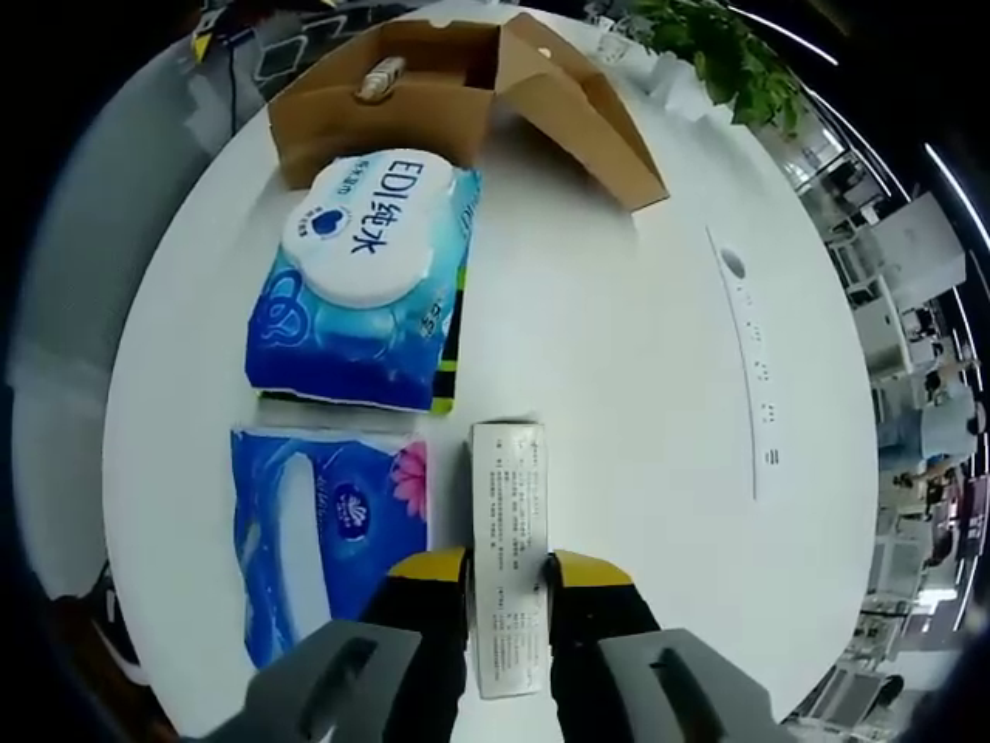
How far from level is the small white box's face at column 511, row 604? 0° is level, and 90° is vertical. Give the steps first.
Normal (right, down, forward): x=0.01, y=-0.25, z=-0.97
Up: x=0.20, y=-0.29, z=-0.94
Result: 11°
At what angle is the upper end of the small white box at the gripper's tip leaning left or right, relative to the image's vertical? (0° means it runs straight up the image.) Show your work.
Ends: upper column 513, row 423; lower column 505, row 698
Result: 2° right
